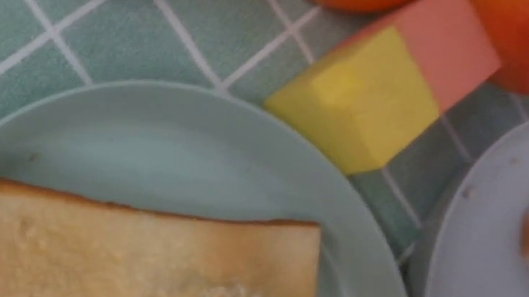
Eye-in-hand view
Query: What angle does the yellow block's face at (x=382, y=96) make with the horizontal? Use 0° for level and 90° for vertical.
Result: 6 degrees
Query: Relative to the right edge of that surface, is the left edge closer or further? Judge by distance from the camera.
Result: Closer
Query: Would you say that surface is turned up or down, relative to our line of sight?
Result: Up
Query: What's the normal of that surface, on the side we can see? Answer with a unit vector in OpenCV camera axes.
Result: (0.52, -0.17, -0.84)
